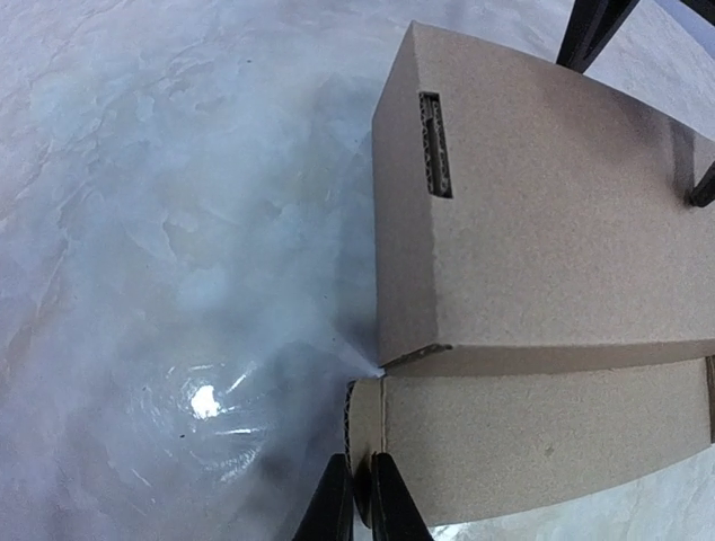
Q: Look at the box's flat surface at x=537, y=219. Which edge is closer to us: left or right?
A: left
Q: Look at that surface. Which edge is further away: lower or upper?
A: upper
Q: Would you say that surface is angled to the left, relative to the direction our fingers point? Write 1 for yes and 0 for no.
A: 0
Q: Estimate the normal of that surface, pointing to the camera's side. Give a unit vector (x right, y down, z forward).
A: x=0.17, y=-0.30, z=-0.94
